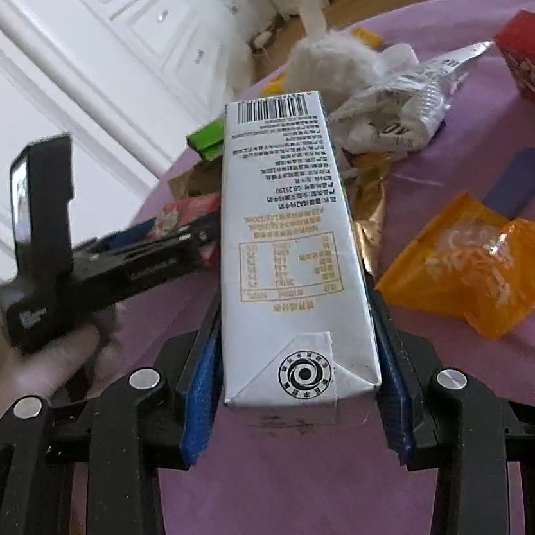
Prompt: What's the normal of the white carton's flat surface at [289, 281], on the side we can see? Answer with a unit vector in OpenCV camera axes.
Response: [-0.13, -0.46, -0.88]

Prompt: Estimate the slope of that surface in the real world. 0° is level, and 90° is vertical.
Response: 32°

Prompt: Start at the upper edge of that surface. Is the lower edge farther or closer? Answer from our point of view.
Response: Closer

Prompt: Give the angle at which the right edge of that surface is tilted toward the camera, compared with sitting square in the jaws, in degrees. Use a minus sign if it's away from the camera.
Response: 5

